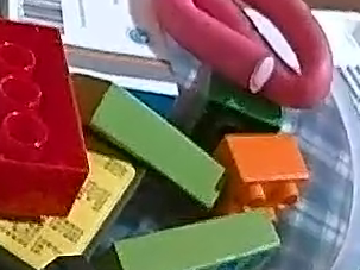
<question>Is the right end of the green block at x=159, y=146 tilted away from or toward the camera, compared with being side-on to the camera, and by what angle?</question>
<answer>36 degrees away from the camera</answer>
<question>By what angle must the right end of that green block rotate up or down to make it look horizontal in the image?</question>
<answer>Turn it 36 degrees up</answer>
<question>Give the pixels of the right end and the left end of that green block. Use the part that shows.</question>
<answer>x=221, y=192 and x=97, y=102</answer>
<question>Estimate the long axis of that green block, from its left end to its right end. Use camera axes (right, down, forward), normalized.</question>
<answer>[0.65, 0.47, 0.59]</answer>
